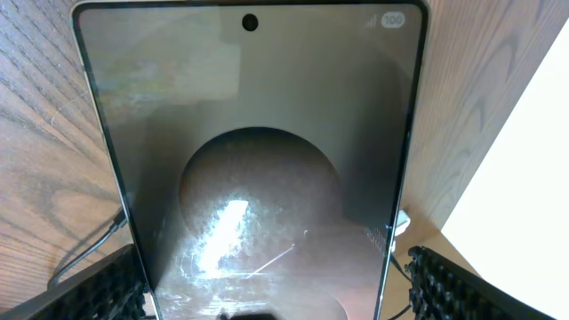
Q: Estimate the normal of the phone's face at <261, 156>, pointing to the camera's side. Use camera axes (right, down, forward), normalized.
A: (-0.01, 0.38, -0.92)
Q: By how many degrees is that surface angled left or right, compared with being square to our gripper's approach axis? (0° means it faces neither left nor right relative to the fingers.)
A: 0 degrees
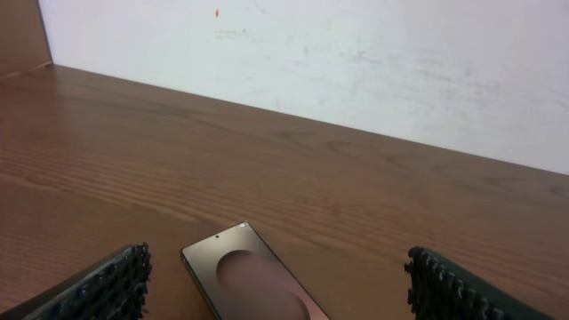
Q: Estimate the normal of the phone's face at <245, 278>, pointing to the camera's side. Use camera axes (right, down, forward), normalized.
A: (0.15, -0.79, -0.59)
